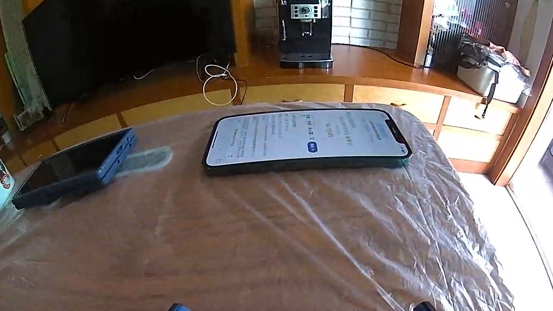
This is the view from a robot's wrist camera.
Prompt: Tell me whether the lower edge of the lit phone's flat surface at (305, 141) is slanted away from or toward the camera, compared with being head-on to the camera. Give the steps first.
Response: Normal (right, down, forward): x=-0.09, y=-0.78, z=-0.62
Result: toward the camera

